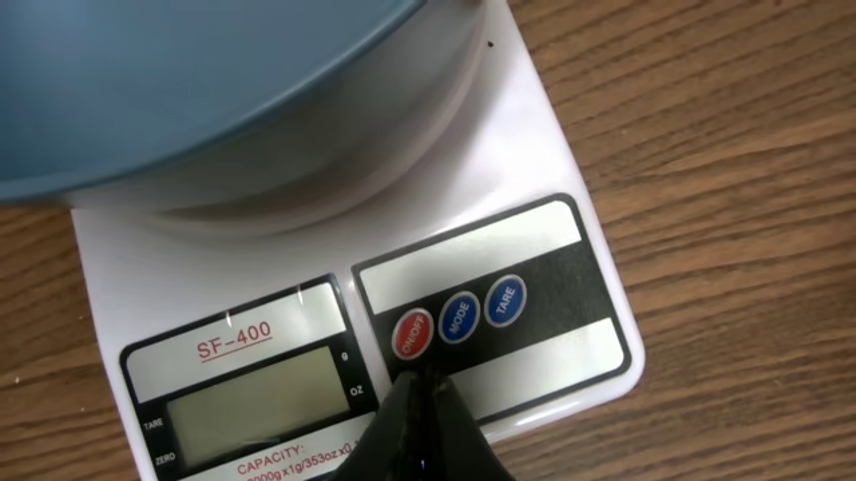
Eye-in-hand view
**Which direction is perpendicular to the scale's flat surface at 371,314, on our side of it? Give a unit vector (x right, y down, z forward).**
[-0.02, -0.07, -1.00]

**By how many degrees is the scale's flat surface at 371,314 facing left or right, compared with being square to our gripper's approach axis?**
1 degree left.

